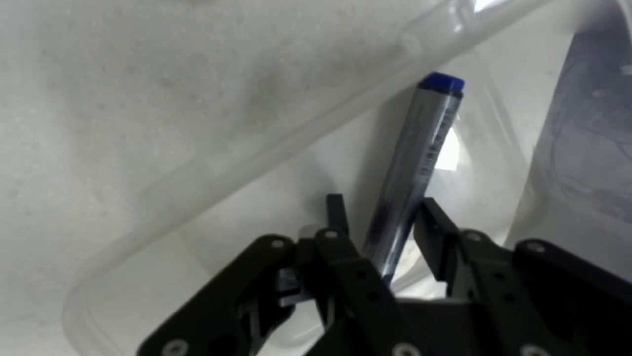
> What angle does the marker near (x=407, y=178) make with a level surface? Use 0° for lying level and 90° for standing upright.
3 degrees
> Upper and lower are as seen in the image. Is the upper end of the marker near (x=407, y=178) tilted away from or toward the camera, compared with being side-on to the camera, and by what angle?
15 degrees toward the camera
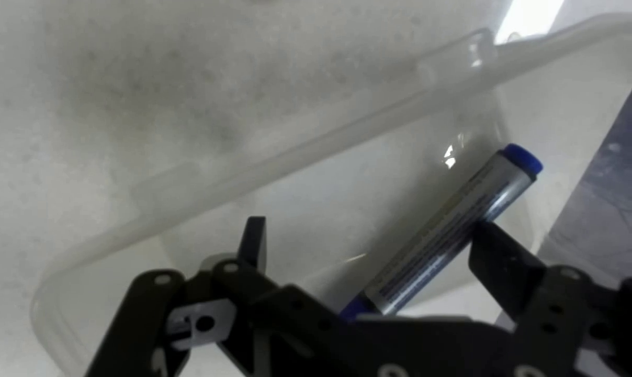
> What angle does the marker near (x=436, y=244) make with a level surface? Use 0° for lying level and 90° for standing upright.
7 degrees
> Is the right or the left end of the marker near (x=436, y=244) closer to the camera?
The right end
